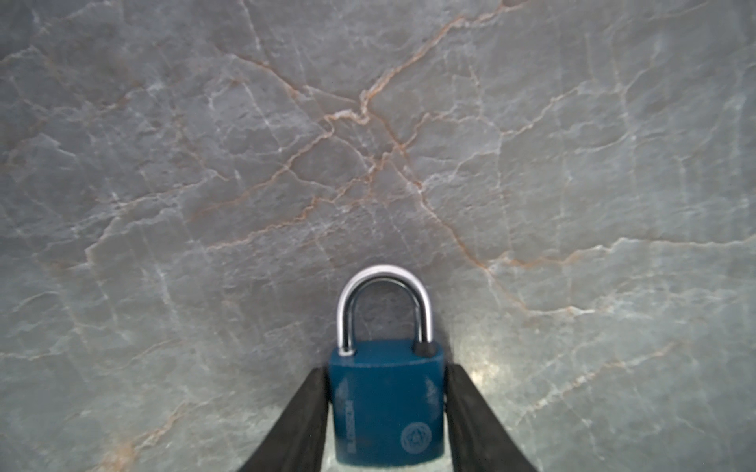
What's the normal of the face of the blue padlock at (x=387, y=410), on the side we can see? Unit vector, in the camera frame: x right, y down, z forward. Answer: x=0.00, y=0.09, z=-1.00
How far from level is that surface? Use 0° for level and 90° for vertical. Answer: 3 degrees
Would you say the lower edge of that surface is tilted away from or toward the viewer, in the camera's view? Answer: Away
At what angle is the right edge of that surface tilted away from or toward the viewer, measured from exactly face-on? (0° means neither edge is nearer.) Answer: Away by 2 degrees
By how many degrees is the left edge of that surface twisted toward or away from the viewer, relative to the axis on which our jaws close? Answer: 0 degrees
